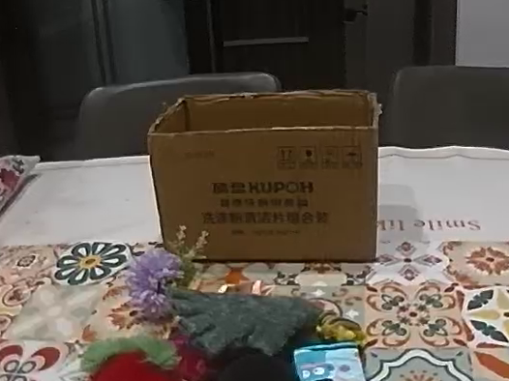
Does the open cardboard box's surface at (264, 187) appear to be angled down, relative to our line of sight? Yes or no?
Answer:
Yes.
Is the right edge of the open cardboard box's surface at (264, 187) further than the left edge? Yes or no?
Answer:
No.
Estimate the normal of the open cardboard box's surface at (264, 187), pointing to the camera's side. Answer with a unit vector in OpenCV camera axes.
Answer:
x=-0.17, y=0.44, z=-0.88
